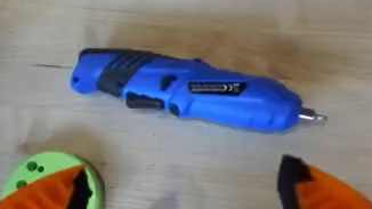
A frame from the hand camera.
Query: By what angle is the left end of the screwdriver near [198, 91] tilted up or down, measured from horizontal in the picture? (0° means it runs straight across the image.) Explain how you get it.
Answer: Ends: left [73, 63]; right [325, 120]
Result: up by 13 deg
